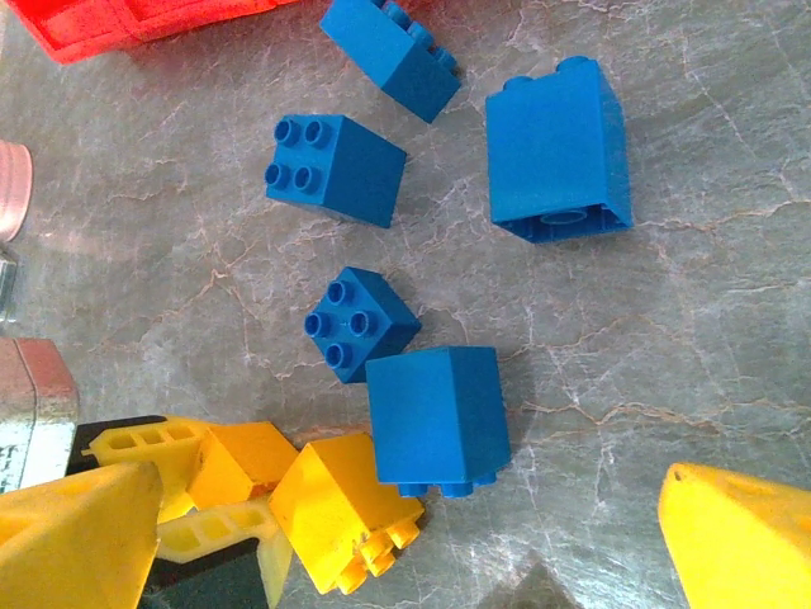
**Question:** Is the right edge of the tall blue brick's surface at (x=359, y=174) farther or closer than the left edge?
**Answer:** farther

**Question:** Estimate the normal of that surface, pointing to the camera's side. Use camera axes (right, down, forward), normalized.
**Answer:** x=0.79, y=0.22, z=-0.58

